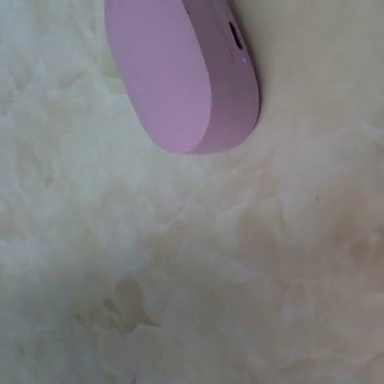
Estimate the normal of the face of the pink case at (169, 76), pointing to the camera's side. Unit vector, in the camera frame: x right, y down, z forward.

x=-0.78, y=0.16, z=-0.60

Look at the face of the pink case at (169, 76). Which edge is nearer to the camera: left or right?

right

